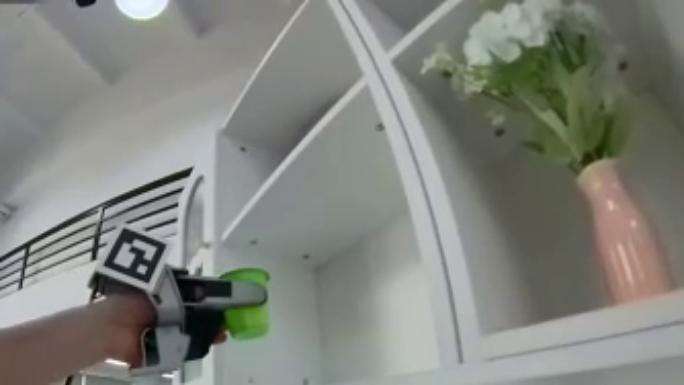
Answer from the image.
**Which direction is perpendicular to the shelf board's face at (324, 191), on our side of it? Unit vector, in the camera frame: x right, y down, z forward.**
(0.14, 0.77, -0.63)

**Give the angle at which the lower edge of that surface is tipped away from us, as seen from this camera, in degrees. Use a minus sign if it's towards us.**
50

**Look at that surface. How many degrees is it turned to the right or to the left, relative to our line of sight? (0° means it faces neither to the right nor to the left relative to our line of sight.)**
right by 10 deg

